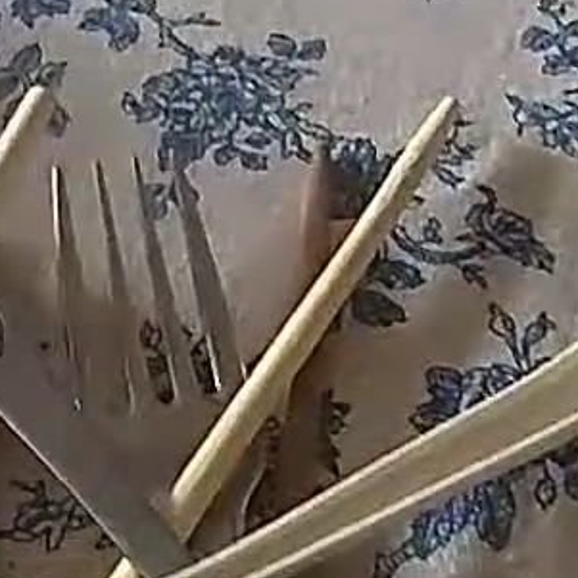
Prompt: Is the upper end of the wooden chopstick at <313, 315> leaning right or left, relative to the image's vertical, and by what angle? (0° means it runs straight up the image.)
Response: Right by 34°

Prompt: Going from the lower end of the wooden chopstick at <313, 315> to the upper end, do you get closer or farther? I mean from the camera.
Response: Farther

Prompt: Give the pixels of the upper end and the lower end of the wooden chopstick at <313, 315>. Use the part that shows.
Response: <454, 100> and <169, 529>

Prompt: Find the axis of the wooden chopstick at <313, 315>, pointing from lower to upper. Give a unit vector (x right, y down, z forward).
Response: x=0.45, y=-0.64, z=0.62

